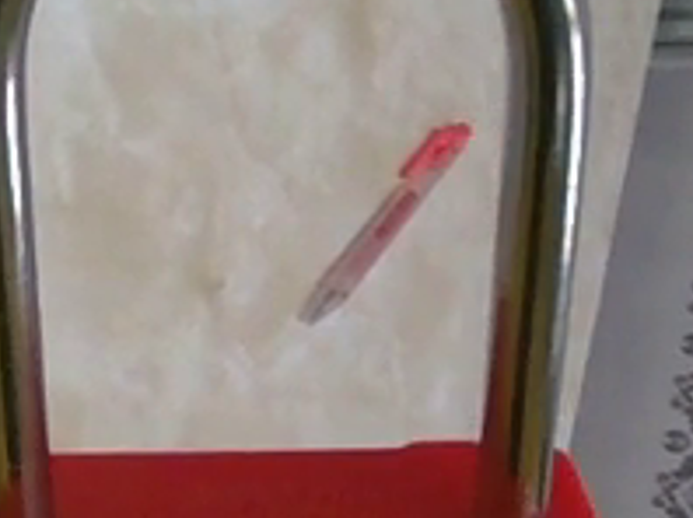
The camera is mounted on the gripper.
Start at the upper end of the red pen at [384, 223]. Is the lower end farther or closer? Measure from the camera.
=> Closer
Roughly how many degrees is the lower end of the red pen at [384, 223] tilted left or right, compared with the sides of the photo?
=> 37° left
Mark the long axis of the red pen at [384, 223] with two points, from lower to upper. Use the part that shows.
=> [307, 324] and [462, 120]
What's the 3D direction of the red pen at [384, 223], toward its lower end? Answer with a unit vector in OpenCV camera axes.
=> x=-0.44, y=0.58, z=-0.68
